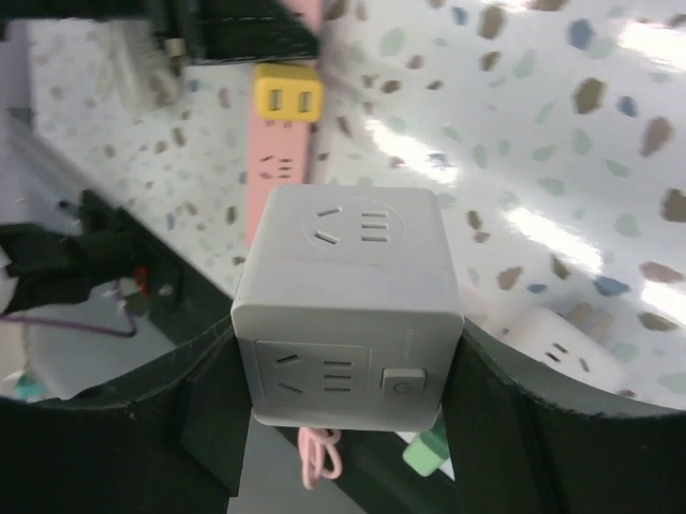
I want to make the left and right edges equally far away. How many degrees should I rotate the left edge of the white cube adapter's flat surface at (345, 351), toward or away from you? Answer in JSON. {"turn": "toward", "degrees": 5}
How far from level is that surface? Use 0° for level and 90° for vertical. 34 degrees.
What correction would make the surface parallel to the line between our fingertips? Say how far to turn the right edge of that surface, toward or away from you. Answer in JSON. {"turn": "away", "degrees": 2}
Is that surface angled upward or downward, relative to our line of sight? Down.
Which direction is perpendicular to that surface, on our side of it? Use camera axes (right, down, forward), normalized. x=-0.06, y=0.58, z=-0.81
